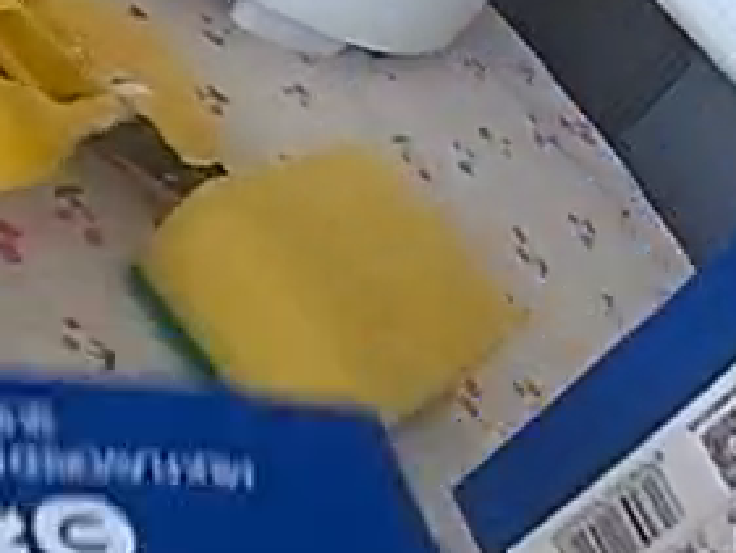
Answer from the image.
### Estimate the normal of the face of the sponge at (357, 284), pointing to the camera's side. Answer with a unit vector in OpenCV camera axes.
(0.67, -0.56, -0.48)

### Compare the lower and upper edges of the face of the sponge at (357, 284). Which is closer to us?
The lower edge.

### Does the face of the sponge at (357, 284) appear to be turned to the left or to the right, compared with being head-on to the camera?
To the right.

